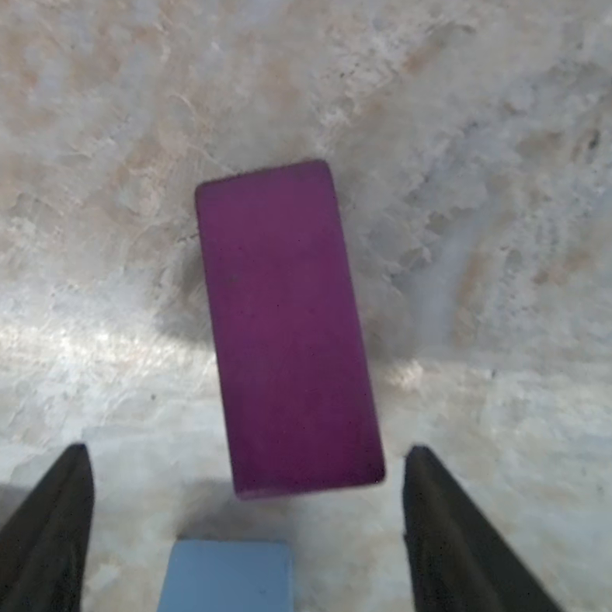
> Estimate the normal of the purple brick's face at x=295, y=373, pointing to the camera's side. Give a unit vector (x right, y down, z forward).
x=-0.01, y=0.15, z=-0.99
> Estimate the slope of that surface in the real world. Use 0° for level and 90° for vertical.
18 degrees.
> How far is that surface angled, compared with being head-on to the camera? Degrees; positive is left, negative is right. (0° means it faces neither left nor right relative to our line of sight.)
2
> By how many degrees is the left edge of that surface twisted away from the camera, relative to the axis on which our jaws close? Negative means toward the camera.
5
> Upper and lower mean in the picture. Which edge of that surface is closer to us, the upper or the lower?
The upper edge.
